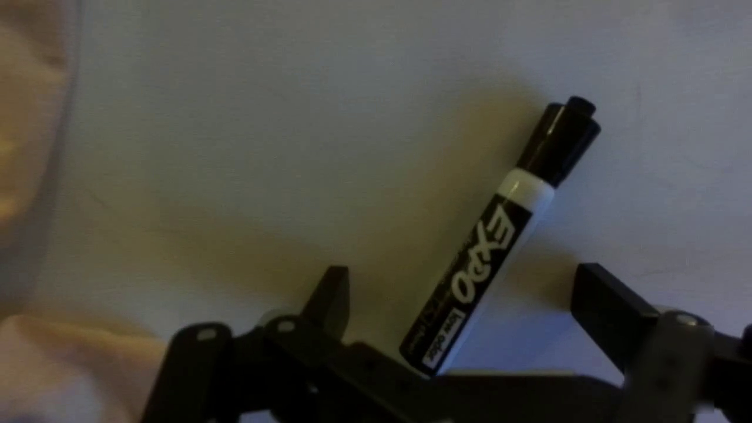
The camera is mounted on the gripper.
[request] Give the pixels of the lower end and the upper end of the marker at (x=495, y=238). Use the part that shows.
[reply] (x=412, y=367) and (x=584, y=99)
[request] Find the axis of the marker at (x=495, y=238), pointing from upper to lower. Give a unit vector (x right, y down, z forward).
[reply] (-0.50, 0.85, 0.14)
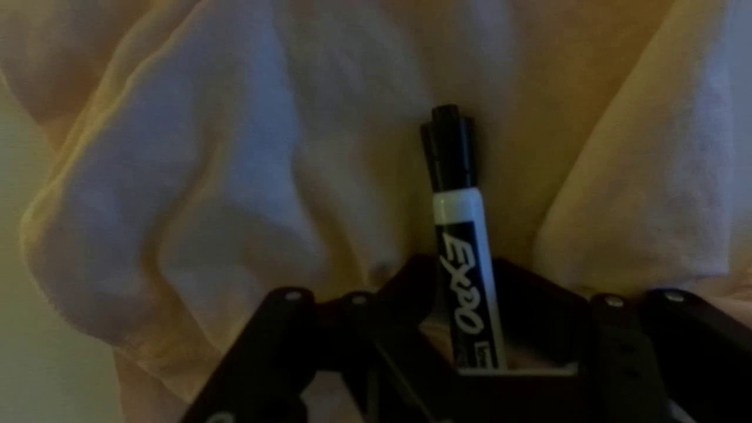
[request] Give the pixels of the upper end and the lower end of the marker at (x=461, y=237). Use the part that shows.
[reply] (x=442, y=105) and (x=482, y=375)
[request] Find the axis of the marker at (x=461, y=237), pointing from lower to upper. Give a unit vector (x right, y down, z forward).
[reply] (-0.15, -0.99, 0.00)
